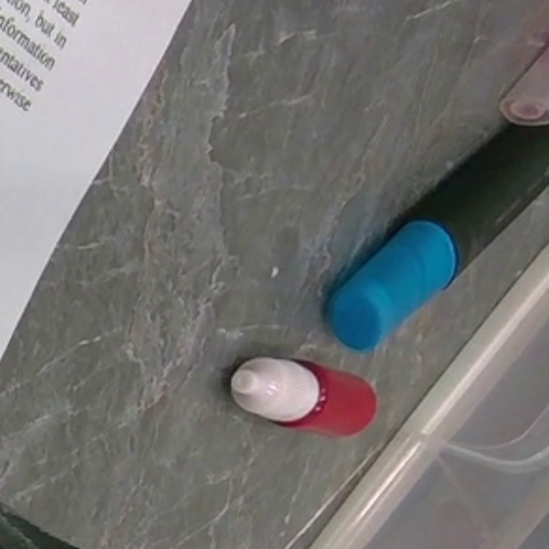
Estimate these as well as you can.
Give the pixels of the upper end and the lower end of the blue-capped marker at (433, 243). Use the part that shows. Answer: (542, 126) and (343, 343)
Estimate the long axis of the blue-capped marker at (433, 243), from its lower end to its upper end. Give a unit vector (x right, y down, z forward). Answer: x=0.50, y=-0.64, z=0.59
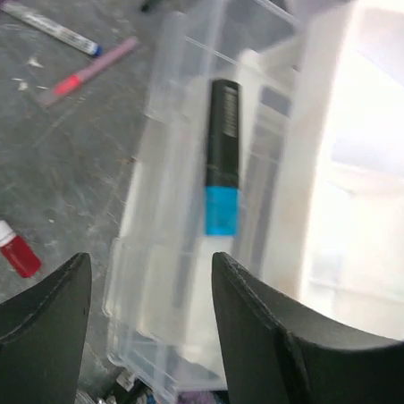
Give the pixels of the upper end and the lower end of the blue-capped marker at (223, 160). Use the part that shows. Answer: (227, 79) and (220, 236)
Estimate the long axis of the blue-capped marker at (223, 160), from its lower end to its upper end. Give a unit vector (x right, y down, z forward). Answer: x=0.05, y=-1.00, z=0.06
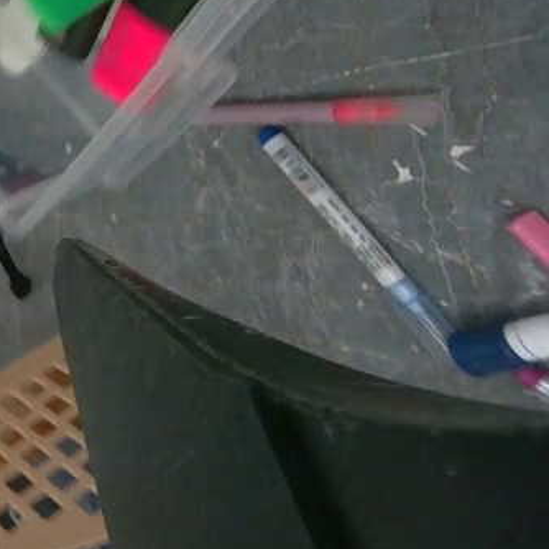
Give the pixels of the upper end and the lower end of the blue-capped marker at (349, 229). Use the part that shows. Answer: (262, 127) and (451, 346)
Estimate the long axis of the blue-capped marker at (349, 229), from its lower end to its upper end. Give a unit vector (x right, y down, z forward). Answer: x=-0.57, y=-0.82, z=-0.10
